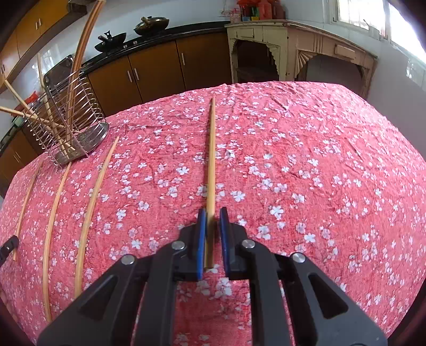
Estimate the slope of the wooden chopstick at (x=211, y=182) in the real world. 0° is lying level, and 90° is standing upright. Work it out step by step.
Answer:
Ends: lower (x=210, y=268); upper (x=213, y=96)
Axis, upper to lower (right, down, forward): (-0.01, 0.76, -0.65)
Up: (-0.09, -0.64, -0.76)
Result: 0 degrees
